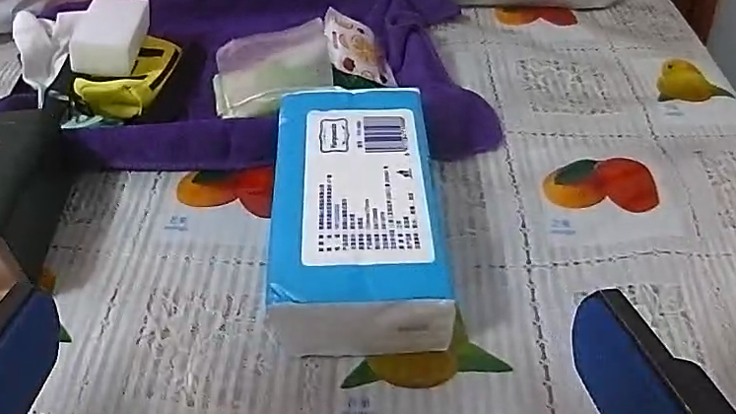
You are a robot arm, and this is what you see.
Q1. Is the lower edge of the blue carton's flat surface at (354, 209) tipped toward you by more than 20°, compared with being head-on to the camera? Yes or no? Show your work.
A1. Normal (right, down, forward): (0.00, -0.65, -0.76)
Result: Yes

